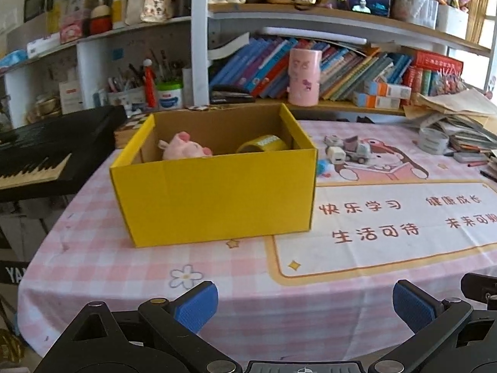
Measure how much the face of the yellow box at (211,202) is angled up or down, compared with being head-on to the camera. Down by 34 degrees.
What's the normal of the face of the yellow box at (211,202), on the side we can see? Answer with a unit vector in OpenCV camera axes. (0.09, 0.51, -0.86)
